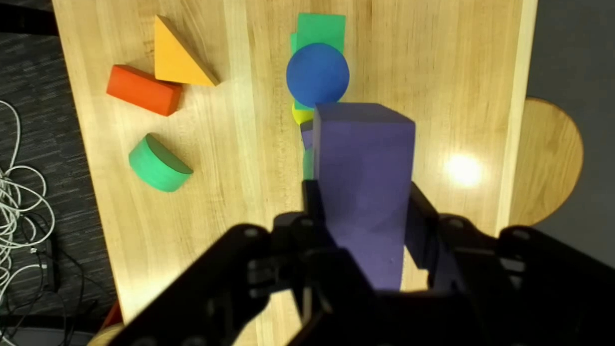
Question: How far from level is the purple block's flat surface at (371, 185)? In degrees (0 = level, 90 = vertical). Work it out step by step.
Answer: Normal (right, down, forward): (0.00, 0.21, -0.98)
Up: (0.08, 0.30, -0.95)
Result: 7°

